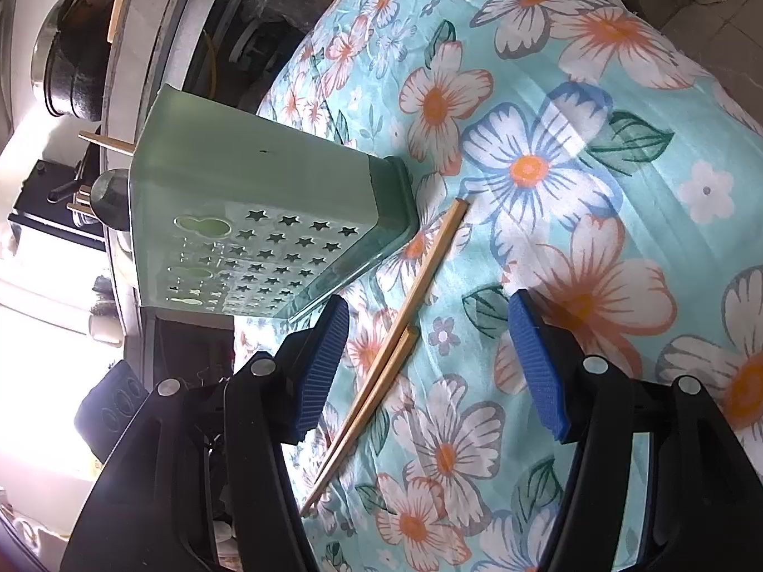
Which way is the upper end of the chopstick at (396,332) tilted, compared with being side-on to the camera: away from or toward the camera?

toward the camera

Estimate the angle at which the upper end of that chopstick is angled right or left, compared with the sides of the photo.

28° right

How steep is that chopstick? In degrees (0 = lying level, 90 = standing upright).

2°

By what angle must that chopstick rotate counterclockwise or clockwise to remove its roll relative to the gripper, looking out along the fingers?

turn it 25° counterclockwise

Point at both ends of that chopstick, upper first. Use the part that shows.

(464,200) and (326,460)

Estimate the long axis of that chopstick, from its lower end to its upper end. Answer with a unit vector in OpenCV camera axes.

x=0.39, y=-0.83, z=-0.40

